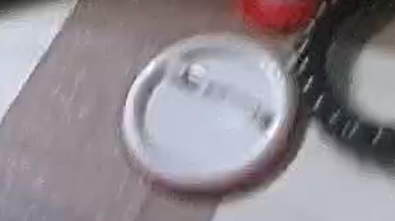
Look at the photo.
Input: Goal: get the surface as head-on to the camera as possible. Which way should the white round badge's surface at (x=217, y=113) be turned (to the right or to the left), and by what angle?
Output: Turn it 17 deg to the right
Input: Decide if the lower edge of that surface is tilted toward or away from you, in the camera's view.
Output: Toward me
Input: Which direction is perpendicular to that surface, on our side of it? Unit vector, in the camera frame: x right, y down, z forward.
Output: x=-0.27, y=-0.47, z=-0.84
